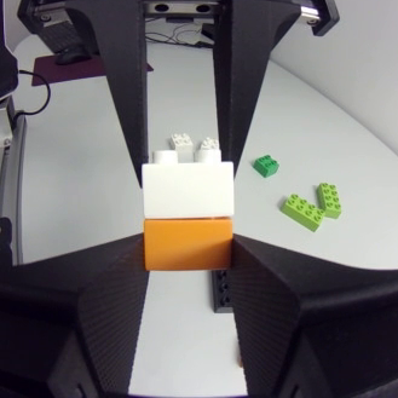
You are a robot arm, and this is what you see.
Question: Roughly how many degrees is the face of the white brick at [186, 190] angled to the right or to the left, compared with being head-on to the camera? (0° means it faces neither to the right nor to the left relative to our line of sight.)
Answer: 0°

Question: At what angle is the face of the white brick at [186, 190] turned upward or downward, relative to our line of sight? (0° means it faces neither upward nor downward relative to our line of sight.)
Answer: downward by 5°

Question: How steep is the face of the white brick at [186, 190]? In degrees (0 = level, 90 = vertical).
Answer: 50°

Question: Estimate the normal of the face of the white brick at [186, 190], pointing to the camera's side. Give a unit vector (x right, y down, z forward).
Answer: x=0.04, y=0.12, z=-0.99

